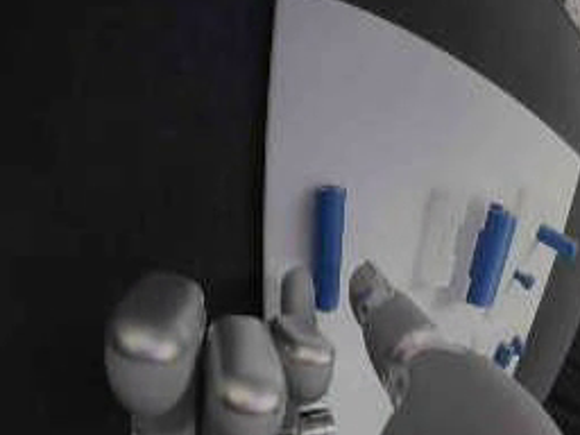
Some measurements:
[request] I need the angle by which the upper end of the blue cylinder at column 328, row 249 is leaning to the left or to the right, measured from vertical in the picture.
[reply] To the right by 2 deg
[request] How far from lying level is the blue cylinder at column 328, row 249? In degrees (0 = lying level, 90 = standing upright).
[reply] 4 deg
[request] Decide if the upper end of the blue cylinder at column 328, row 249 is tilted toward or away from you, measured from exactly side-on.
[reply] Toward me
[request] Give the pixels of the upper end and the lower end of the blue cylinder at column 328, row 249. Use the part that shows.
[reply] column 330, row 186 and column 327, row 311
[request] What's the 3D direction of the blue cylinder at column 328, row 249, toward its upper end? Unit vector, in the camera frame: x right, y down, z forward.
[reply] [-0.01, -0.98, -0.18]
